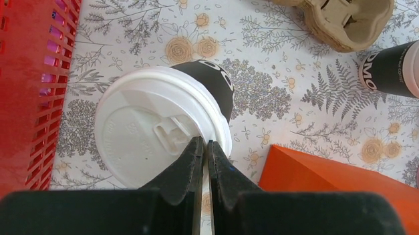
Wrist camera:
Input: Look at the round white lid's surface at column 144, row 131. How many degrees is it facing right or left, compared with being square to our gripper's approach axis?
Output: left by 14°
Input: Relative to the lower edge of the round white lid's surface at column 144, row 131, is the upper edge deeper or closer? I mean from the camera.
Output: closer
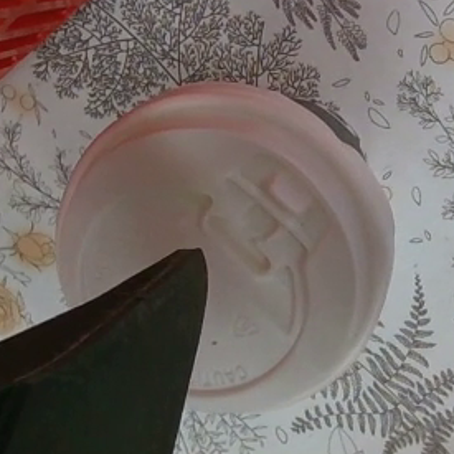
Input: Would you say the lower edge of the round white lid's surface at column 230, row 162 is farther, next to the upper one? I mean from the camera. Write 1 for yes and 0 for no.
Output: 1
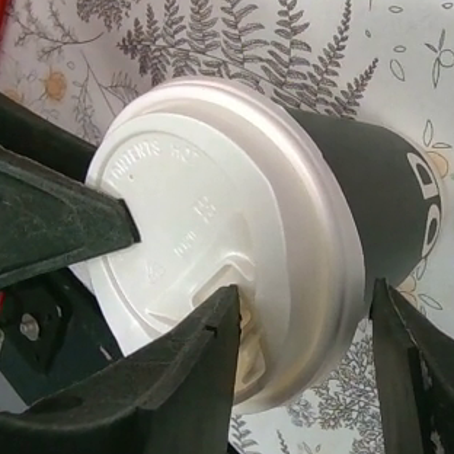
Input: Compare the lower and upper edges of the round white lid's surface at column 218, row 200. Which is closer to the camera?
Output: upper
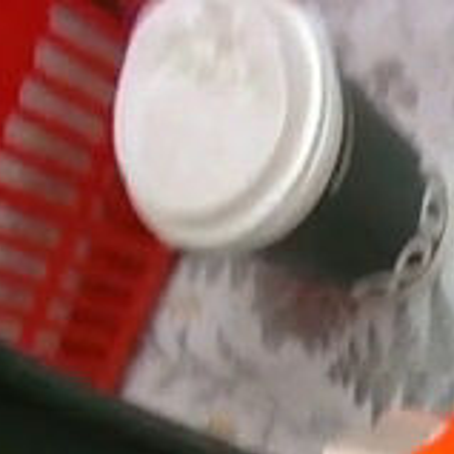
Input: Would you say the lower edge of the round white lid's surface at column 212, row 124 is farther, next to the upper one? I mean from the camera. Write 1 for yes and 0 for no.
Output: 0
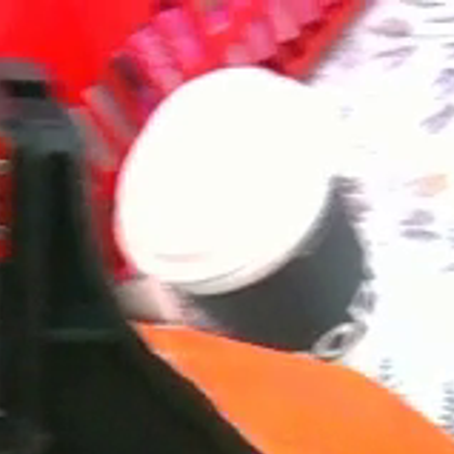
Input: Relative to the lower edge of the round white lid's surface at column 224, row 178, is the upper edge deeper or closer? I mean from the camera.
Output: deeper
